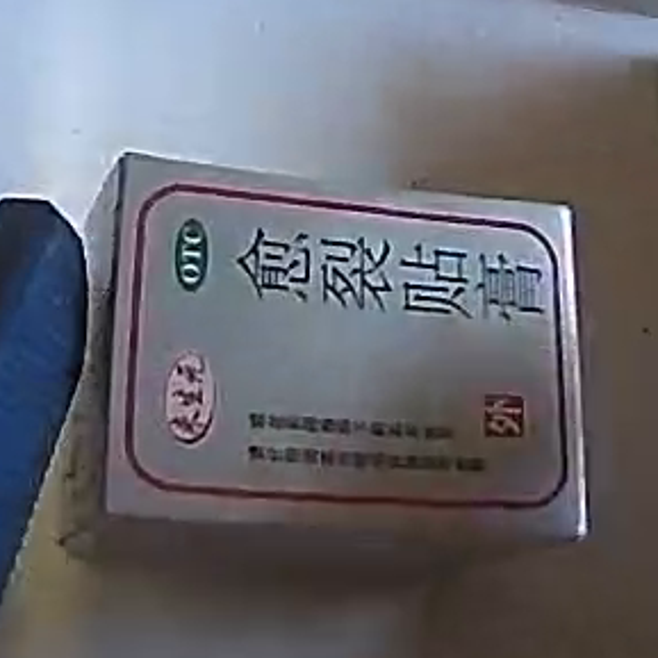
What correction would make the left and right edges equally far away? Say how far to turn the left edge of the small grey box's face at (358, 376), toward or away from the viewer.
Turn it 15 degrees away from the viewer
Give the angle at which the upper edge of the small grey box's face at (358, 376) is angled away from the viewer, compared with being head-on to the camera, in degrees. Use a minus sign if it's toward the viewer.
9
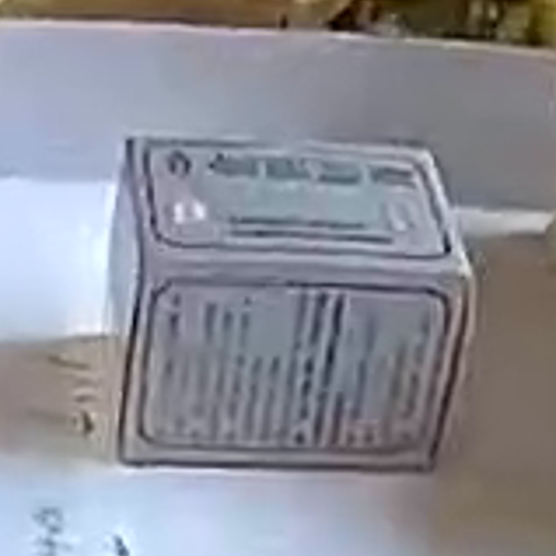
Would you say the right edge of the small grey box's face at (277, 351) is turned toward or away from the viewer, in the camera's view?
Away
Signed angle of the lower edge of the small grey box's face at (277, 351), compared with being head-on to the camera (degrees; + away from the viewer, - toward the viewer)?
33
